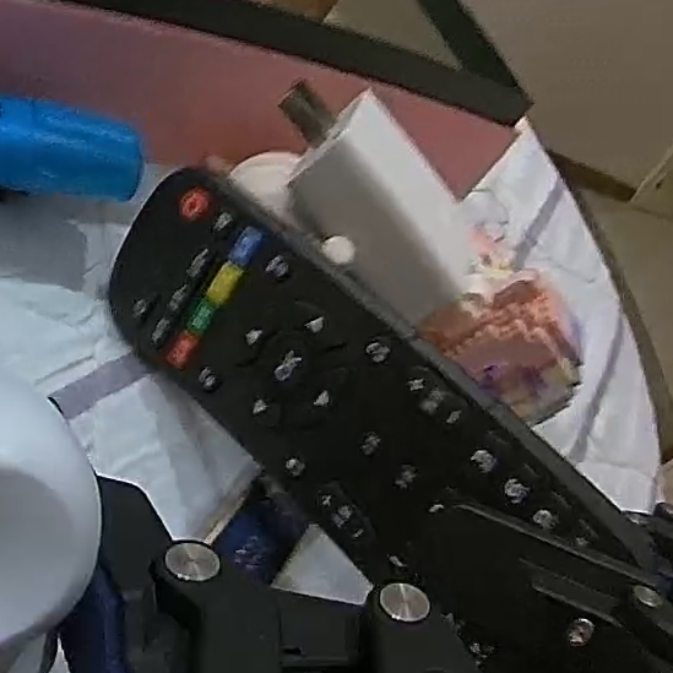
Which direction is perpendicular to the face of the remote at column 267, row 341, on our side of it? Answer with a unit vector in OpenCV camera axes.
[-0.37, 0.10, -0.92]

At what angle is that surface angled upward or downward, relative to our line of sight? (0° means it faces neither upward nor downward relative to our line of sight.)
6 deg downward

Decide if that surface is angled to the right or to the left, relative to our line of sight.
To the left

